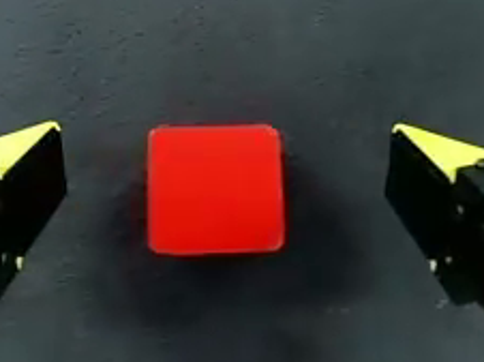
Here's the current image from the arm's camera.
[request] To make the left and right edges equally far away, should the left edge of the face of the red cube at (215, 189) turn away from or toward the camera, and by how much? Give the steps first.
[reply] Normal (right, down, forward): (0.05, -0.04, -1.00)
Result: 0 degrees
